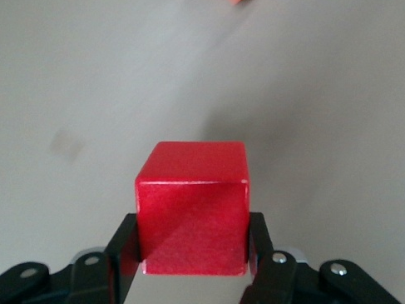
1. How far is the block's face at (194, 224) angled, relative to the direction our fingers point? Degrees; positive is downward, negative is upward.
6
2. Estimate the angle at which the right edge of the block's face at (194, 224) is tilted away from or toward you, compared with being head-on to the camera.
toward by 5 degrees
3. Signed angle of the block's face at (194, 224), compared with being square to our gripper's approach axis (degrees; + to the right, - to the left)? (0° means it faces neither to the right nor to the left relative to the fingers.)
-1
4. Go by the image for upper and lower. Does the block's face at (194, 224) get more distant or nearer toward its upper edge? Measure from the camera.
nearer
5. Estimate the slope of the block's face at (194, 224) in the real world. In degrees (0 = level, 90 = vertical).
7 degrees
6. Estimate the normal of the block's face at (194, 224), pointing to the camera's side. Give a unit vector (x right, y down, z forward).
(-0.06, 0.32, -0.94)
